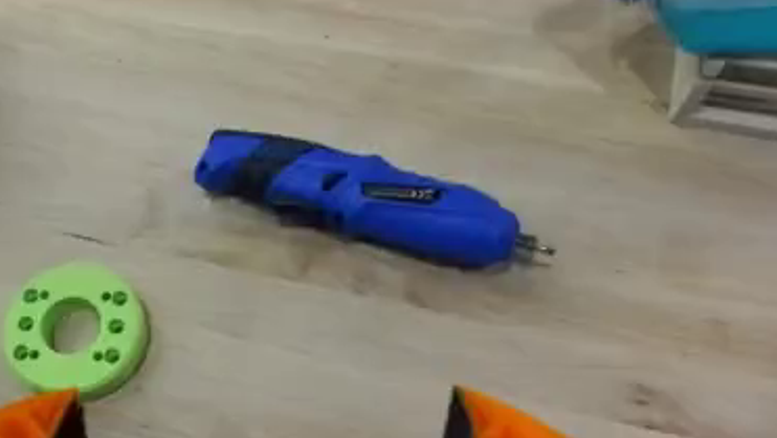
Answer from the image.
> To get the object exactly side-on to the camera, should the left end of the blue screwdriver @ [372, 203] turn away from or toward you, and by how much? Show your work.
Ends: left [200, 151]; right [552, 258]
Axis, right to left (right, down, forward): [-0.95, -0.31, 0.11]
Result: Turn it 8 degrees toward me.
